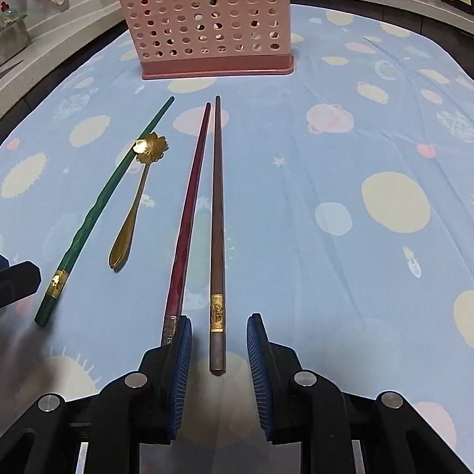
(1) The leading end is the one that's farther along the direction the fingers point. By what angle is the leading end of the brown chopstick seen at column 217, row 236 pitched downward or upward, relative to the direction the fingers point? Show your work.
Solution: Ends: upper column 218, row 96; lower column 217, row 376
Axis, lower to upper (right, down, forward): [-0.03, -0.83, 0.56]
Fingers: [-0.06, -0.20, 0.98]
Result: up by 44 degrees
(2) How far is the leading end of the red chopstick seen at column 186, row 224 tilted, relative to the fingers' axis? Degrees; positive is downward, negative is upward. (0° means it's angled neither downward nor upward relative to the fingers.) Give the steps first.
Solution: Ends: upper column 208, row 102; lower column 169, row 346
Axis, lower to upper (right, down, forward): [0.04, -0.83, 0.55]
Fingers: [-0.06, -0.20, 0.98]
Result: -45
